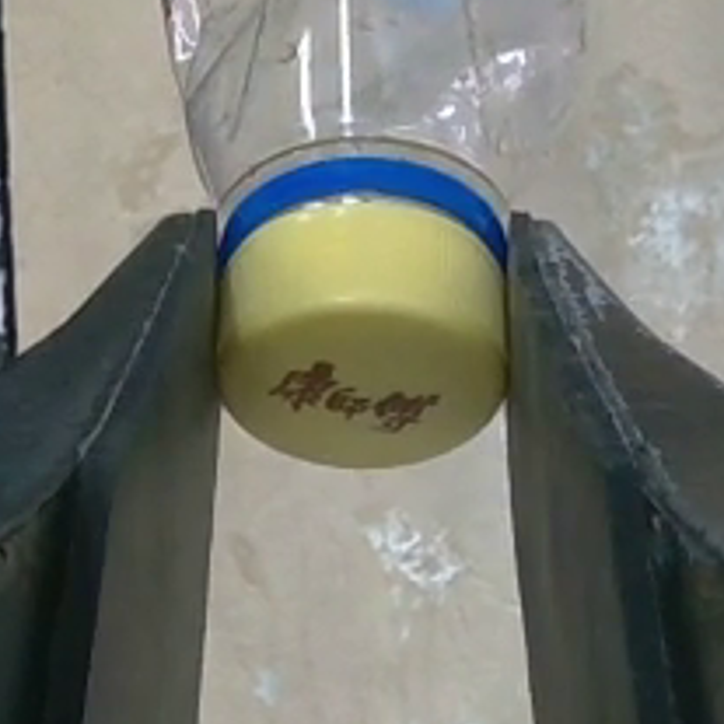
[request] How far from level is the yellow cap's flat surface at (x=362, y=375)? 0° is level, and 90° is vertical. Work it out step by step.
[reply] Normal (right, down, forward): x=0.00, y=0.75, z=-0.66
Up: x=-0.37, y=0.00, z=-0.93
Result: 52 degrees
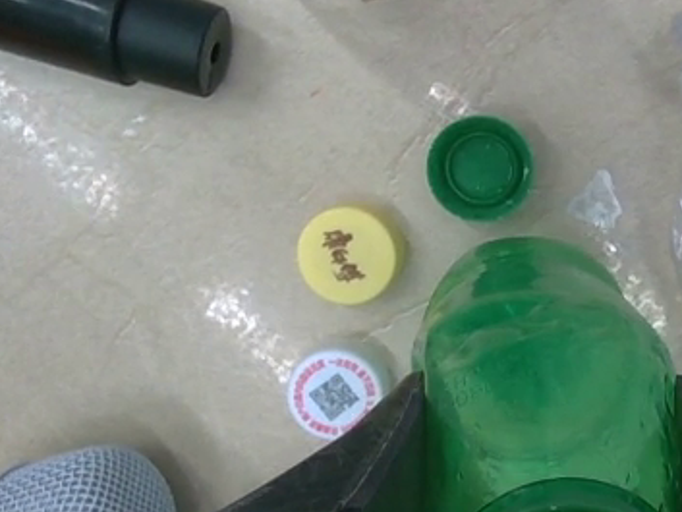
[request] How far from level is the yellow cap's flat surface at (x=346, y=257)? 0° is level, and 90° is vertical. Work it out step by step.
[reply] Normal (right, down, forward): x=-0.22, y=0.11, z=-0.97
Up: x=-0.20, y=0.14, z=-0.97
Result: 2 degrees
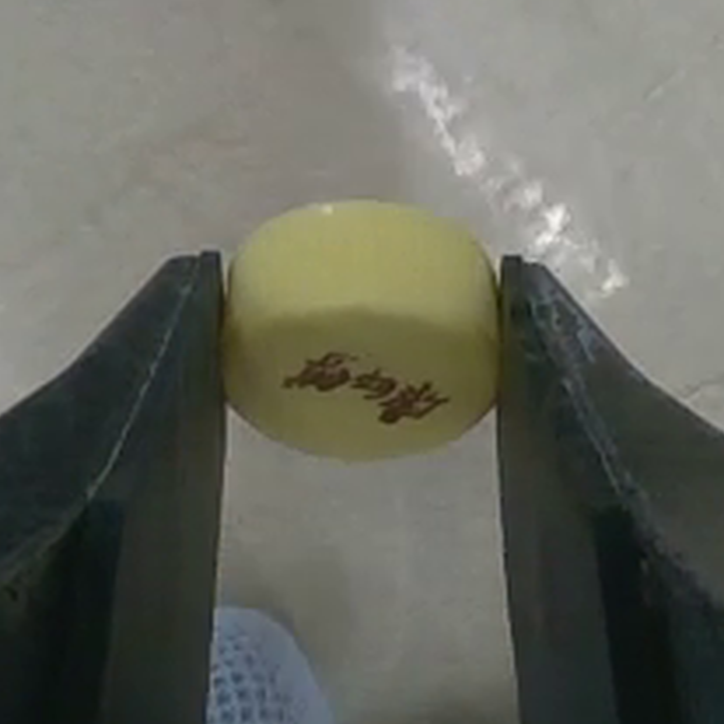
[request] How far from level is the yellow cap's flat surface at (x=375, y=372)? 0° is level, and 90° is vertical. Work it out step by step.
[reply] Normal (right, down, forward): x=0.00, y=0.81, z=-0.58
Up: x=0.11, y=0.33, z=-0.94
Result: 35 degrees
